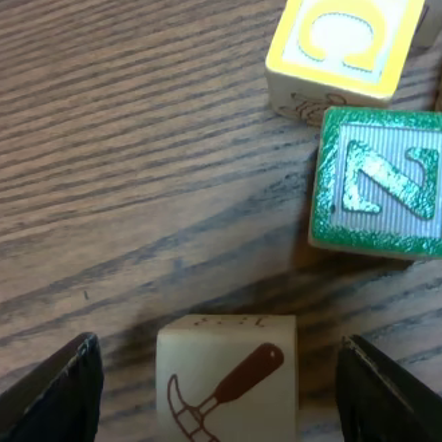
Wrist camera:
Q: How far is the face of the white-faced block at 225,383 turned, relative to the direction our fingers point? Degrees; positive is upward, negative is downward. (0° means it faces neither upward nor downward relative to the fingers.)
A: 32
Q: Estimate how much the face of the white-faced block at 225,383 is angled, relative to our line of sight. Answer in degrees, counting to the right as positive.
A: -9
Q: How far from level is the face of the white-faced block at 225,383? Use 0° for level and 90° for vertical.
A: 2 deg
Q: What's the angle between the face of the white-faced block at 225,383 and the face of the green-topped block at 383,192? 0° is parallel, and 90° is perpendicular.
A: 1 deg
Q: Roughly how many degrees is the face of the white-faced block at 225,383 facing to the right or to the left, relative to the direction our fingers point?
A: to the left by 11 deg
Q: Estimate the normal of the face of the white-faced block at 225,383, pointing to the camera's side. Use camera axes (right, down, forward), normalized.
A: [-0.16, -0.08, -0.98]
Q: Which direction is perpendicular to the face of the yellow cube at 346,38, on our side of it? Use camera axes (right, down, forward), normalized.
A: [-0.19, -0.12, -0.97]
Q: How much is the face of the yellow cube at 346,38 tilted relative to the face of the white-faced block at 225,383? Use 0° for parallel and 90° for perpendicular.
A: 3 deg
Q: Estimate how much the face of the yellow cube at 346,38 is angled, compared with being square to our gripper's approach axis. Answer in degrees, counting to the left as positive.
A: 14
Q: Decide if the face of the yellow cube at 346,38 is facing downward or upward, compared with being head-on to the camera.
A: upward
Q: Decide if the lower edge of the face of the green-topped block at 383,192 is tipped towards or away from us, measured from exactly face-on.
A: towards us
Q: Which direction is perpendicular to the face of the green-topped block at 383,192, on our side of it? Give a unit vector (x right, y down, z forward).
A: [-0.18, -0.10, -0.98]
